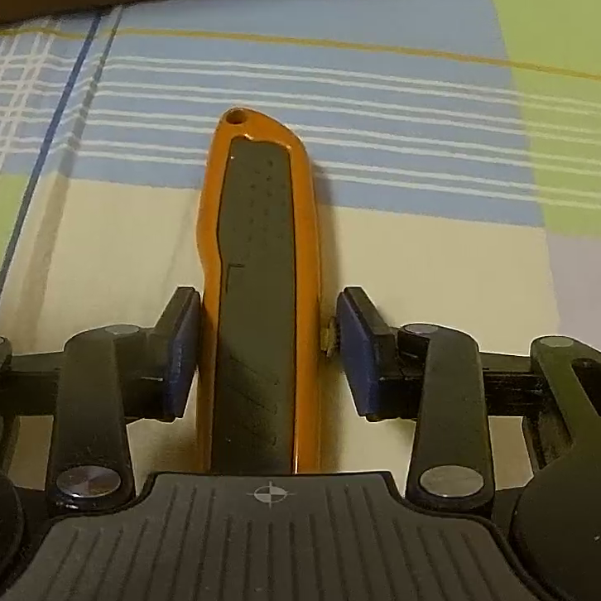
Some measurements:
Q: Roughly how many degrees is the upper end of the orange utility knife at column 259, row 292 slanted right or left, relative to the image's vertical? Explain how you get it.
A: Ends: upper column 253, row 108; lower column 265, row 474
Result: 2 degrees left
